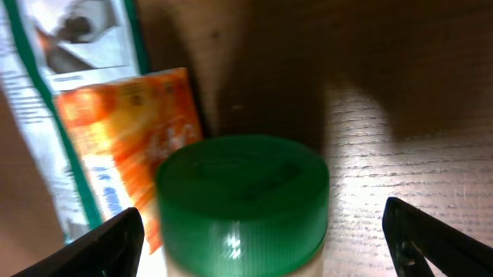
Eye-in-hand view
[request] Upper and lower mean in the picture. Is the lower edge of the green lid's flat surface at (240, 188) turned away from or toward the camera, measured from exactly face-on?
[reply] Toward.
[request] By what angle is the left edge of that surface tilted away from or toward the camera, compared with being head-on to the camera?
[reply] Away by 2 deg.
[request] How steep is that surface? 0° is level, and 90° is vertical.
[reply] 86 deg.
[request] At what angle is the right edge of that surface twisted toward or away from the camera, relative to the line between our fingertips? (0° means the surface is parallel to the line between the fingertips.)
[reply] 0 deg.
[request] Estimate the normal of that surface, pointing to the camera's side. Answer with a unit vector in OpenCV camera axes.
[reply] x=-0.01, y=-0.89, z=-0.46
